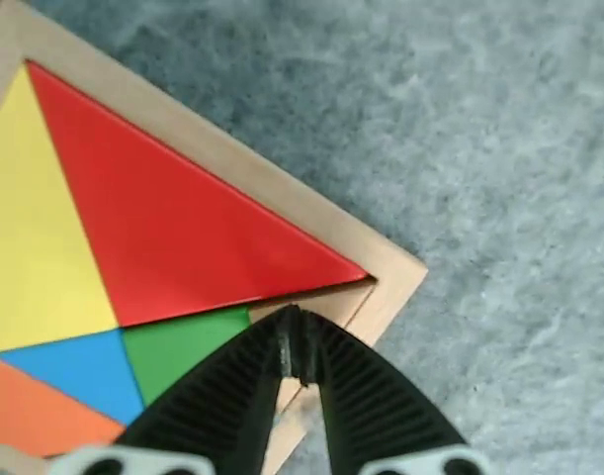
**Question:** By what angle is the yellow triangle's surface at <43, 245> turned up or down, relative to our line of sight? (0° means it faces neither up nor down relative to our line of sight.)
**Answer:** 20 degrees down

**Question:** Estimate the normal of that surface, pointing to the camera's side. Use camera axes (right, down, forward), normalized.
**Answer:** (-0.06, 0.28, -0.96)

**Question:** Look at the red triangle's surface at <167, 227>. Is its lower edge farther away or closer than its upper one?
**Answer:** farther away

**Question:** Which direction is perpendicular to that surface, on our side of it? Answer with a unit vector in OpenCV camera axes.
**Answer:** (-0.05, 0.28, -0.96)

